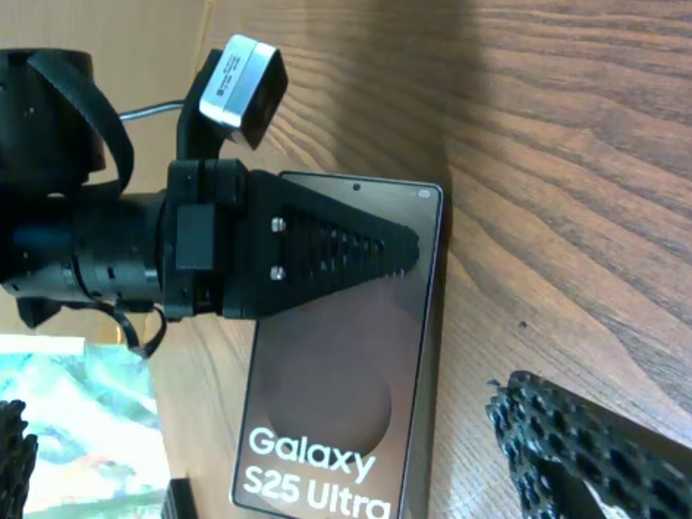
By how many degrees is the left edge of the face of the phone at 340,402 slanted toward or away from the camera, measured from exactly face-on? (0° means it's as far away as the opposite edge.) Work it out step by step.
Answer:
Normal (right, down, forward): x=-0.04, y=-0.06, z=-1.00
Result: 3° away from the camera
